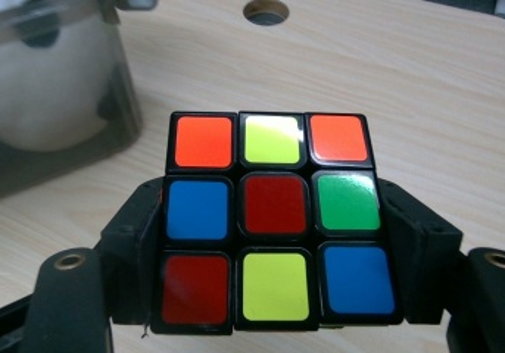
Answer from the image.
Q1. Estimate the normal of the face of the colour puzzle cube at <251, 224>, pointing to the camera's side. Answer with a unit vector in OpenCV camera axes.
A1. [0.05, -0.39, -0.92]

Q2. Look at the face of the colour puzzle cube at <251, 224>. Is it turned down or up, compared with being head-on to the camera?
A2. up

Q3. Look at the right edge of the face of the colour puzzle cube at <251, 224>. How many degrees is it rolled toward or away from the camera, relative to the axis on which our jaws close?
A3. 0°

